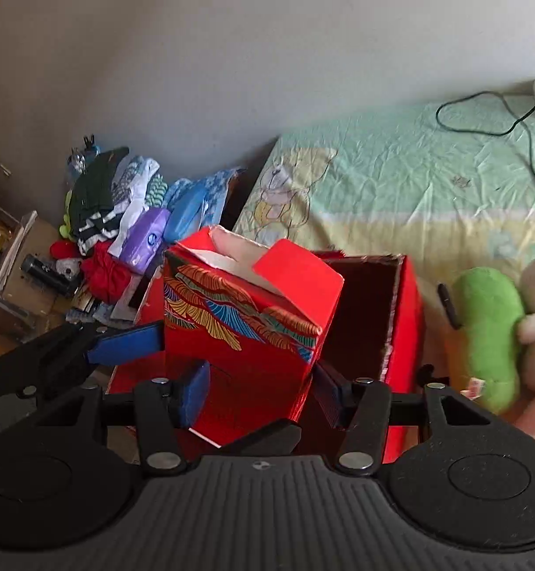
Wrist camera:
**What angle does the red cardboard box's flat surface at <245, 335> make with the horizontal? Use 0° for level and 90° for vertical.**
51°.

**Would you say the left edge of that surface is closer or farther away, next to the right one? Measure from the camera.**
Farther away.

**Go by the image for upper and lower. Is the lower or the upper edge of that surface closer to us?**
Upper.

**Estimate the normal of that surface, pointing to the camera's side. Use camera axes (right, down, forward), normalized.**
x=-0.49, y=0.36, z=-0.79

